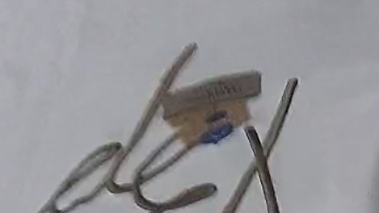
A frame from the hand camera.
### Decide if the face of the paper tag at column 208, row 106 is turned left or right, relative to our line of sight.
Left

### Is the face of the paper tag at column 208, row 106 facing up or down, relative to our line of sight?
Up

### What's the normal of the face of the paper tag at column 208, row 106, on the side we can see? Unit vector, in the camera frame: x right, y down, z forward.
(-0.38, -0.73, -0.57)

